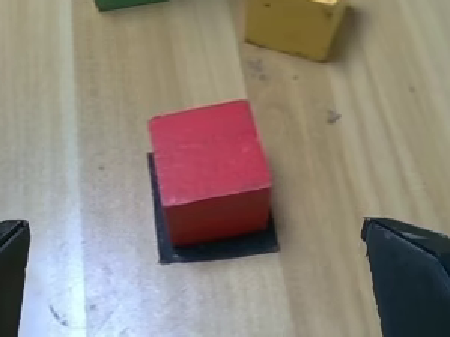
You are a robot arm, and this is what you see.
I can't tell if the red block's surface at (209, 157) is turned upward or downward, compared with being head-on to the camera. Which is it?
up
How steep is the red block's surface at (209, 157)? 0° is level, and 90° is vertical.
2 degrees
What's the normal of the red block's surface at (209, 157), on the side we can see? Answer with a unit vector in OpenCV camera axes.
x=0.01, y=-0.47, z=-0.88
